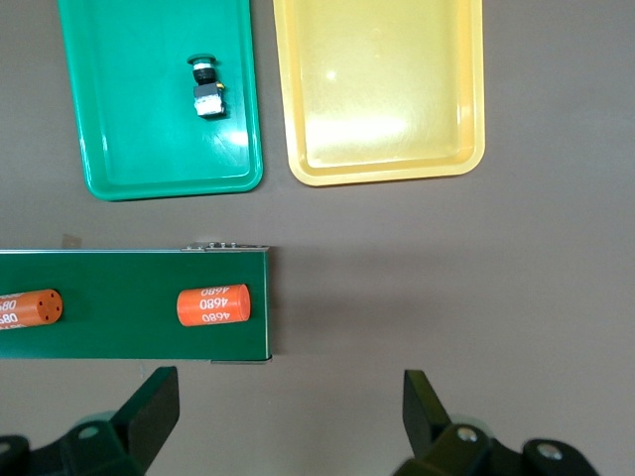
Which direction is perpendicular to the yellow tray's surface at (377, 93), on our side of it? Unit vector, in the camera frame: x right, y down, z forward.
[-0.04, 0.15, -0.99]
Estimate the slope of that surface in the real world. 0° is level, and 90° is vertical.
1 degree
